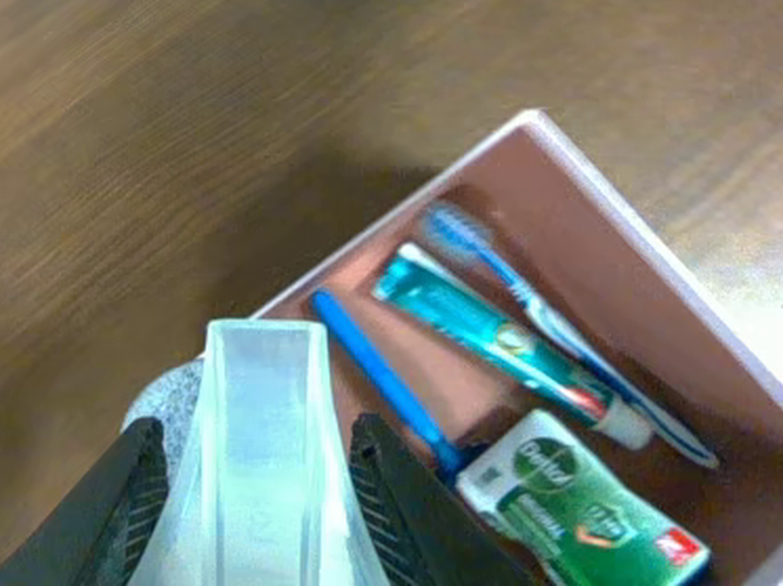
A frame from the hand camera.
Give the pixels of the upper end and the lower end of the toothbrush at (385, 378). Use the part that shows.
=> (315, 292) and (460, 471)
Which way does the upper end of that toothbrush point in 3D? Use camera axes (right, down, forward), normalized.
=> (-0.64, -0.76, 0.08)
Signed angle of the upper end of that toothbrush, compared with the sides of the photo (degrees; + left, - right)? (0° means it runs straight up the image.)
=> 39
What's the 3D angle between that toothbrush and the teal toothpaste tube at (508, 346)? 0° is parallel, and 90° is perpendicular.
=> 16°.
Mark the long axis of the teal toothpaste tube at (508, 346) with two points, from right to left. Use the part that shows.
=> (649, 440) and (387, 266)
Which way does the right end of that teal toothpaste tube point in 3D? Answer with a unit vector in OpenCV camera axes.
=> (0.83, 0.56, -0.04)
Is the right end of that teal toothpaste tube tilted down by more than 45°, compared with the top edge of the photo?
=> Nope.
